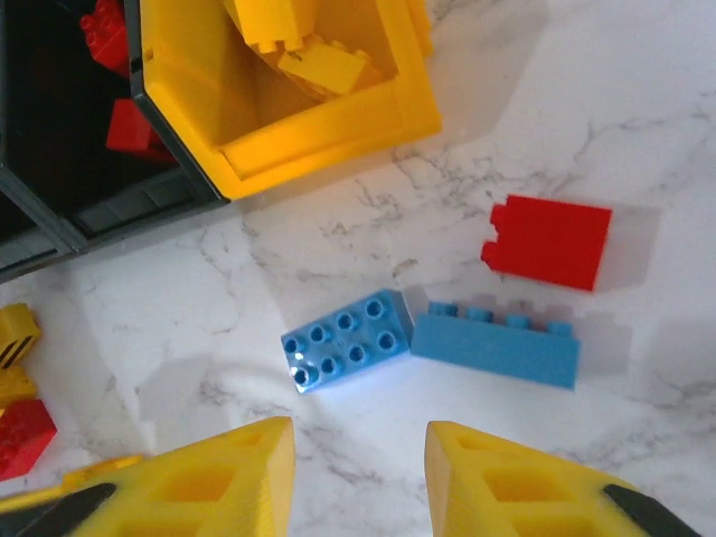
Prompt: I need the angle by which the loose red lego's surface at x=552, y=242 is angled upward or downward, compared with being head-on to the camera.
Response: 8° upward.

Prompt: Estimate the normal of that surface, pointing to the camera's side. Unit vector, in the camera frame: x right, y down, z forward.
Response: (-0.42, -0.08, -0.90)

